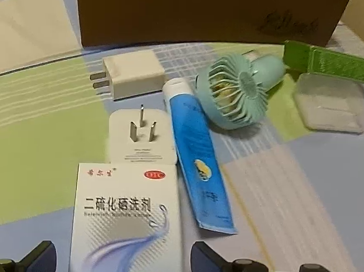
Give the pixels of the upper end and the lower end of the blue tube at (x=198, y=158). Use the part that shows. (x=174, y=78) and (x=218, y=238)
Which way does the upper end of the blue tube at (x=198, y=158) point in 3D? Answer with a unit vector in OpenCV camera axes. x=-0.23, y=-0.83, z=0.50
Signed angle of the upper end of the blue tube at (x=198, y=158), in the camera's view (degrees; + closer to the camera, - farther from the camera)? -27
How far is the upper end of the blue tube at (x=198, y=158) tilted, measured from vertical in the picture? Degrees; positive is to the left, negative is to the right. 16
